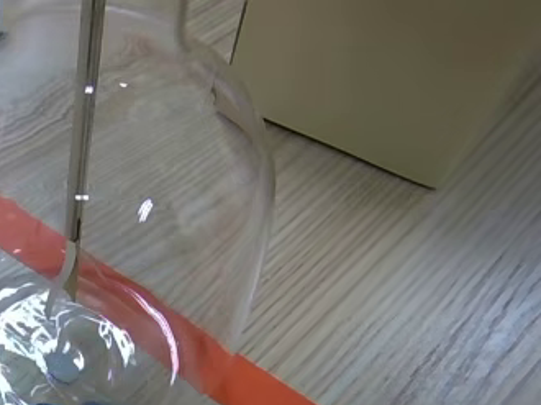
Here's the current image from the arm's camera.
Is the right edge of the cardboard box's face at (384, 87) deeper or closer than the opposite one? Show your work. Normal (right, down, forward): (-0.43, 0.43, -0.79)
Result: Closer
